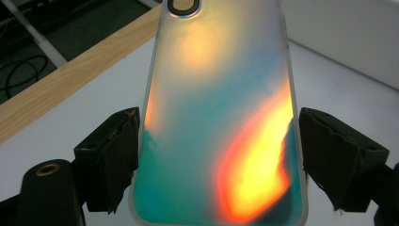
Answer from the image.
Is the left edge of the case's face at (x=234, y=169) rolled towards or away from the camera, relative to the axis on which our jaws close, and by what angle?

Away from the camera by 1°

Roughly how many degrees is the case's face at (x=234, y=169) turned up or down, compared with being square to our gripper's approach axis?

Up by 30°

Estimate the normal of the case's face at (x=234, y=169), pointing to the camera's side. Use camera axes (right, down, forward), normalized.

x=-0.01, y=-0.20, z=-0.98

